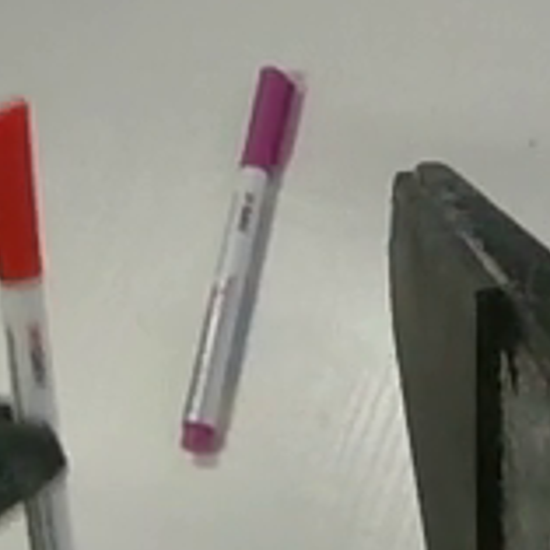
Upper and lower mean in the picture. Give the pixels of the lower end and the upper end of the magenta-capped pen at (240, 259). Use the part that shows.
(197, 456) and (281, 69)
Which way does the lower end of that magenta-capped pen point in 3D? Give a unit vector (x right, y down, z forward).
x=-0.19, y=0.91, z=-0.38
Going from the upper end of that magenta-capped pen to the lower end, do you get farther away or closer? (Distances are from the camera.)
closer
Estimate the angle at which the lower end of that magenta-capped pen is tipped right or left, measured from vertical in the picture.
12° left
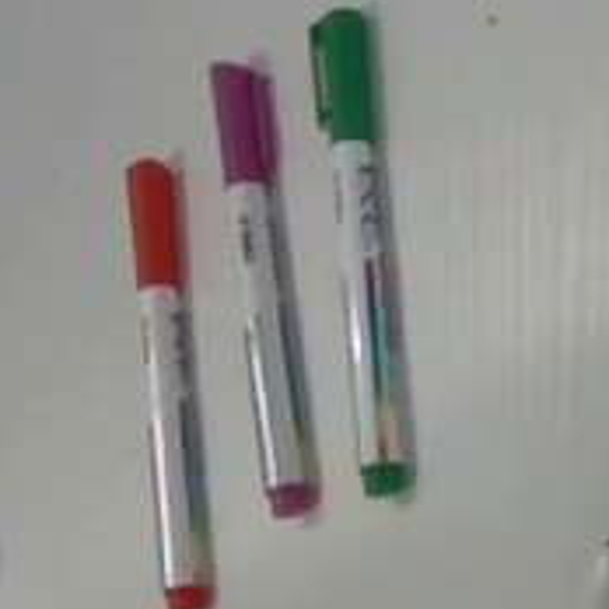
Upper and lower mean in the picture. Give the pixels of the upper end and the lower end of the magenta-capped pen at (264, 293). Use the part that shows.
(237, 64) and (291, 517)
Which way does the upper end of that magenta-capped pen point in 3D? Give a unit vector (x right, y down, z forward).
x=-0.10, y=-0.92, z=0.38
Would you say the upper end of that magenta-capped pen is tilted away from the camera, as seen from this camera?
yes
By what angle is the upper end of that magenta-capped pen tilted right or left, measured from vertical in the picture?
7° left
